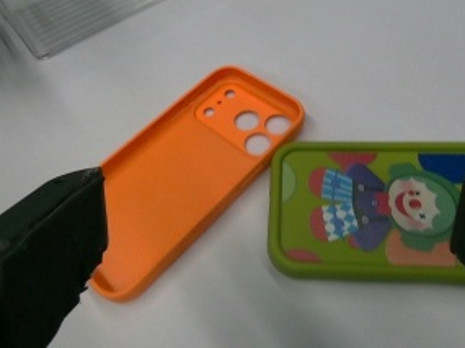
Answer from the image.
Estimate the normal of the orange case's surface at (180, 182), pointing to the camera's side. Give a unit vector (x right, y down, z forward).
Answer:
[-0.14, -0.51, -0.85]
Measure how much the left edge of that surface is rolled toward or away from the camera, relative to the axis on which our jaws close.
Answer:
Away by 7°.
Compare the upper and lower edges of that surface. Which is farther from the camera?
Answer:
Upper.
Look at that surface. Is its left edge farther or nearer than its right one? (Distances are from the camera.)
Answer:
Farther.
